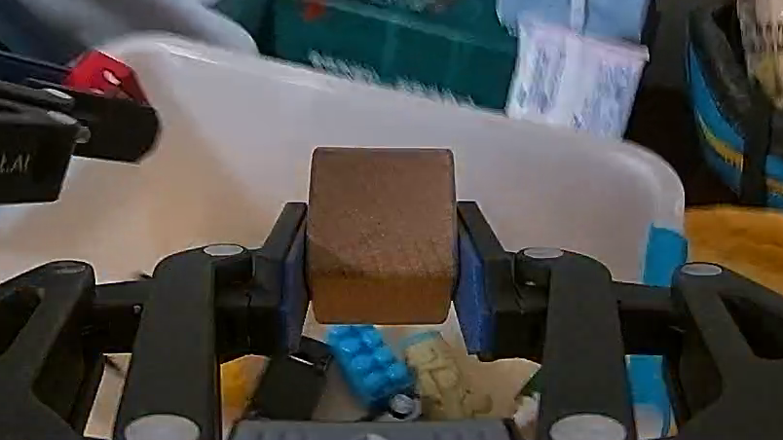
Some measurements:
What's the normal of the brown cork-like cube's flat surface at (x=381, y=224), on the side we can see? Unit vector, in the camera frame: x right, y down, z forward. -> (0.03, -0.48, -0.88)
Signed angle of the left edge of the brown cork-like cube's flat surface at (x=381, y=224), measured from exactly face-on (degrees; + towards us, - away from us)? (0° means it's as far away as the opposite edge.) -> 1
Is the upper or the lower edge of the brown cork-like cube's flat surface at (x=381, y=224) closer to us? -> The lower edge.
